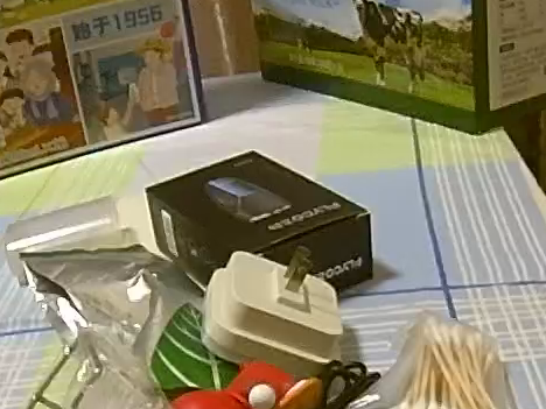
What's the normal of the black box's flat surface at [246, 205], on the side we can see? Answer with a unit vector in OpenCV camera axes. x=-0.13, y=-0.90, z=-0.42
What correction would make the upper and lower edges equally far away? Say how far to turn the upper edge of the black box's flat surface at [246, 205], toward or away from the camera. Turn it 65° toward the camera
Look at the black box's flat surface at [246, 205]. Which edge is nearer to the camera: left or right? The right edge
